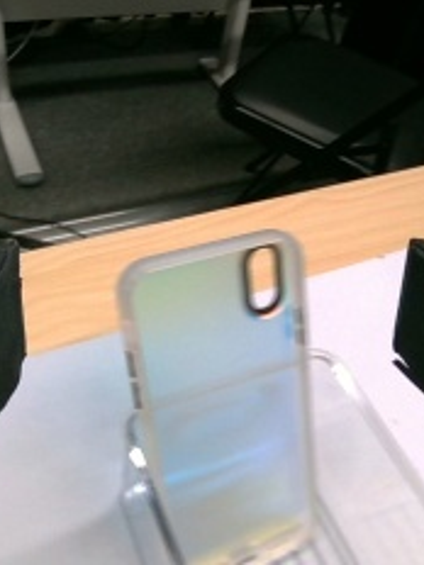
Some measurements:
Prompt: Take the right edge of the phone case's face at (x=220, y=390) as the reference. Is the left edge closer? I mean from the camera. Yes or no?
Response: yes

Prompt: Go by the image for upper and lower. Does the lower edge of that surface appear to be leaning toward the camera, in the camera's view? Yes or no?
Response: no

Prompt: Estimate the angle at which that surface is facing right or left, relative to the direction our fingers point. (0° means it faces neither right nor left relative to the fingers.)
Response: 23° right

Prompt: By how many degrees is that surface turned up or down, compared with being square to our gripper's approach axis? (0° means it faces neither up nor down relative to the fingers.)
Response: 1° up

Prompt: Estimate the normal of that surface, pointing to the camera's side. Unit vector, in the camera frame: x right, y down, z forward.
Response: [0.44, 0.28, -0.85]

